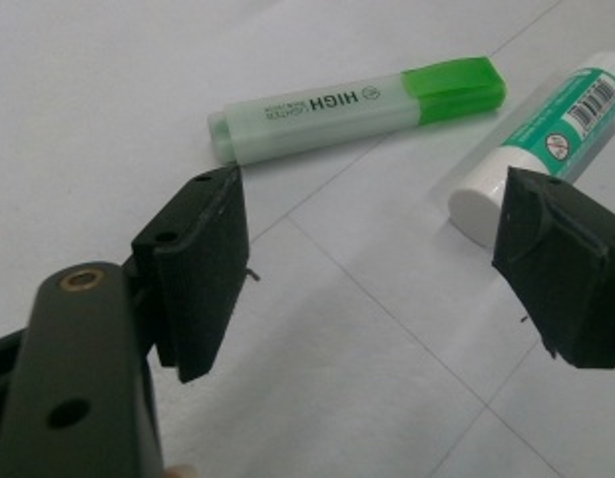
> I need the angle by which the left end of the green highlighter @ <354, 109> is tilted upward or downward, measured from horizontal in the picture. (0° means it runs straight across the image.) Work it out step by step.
Ends: left <211, 141>; right <503, 78>
Result: 12 degrees down
